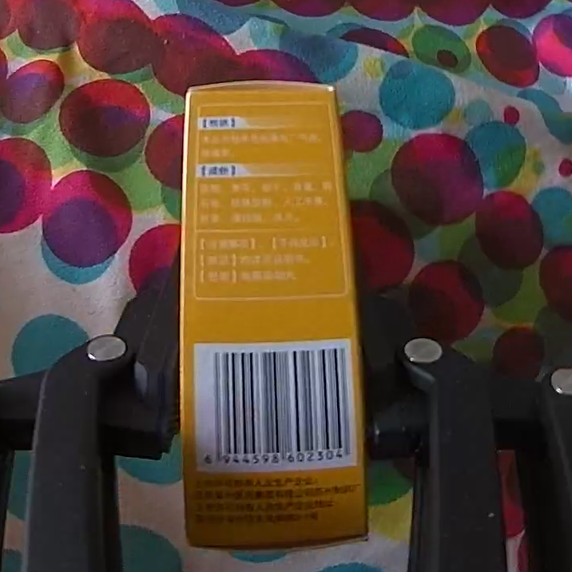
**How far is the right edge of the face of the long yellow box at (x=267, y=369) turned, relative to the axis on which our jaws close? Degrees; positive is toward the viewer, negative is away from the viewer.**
0

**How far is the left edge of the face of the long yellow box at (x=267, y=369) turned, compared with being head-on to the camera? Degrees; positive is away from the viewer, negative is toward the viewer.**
-1

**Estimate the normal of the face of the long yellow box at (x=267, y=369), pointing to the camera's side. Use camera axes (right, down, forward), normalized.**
[0.05, -0.21, -0.98]

